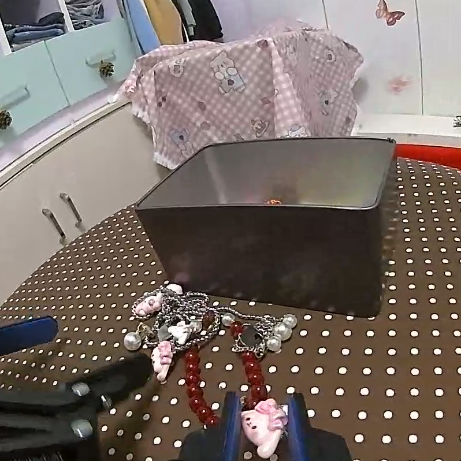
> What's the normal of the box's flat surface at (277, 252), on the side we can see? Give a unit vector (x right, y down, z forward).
(-0.43, 0.57, -0.70)
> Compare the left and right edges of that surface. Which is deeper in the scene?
Left.
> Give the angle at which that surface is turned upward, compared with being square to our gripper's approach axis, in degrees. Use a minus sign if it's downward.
-37
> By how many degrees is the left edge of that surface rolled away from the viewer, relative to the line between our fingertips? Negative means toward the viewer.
22
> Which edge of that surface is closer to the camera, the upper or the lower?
Upper.
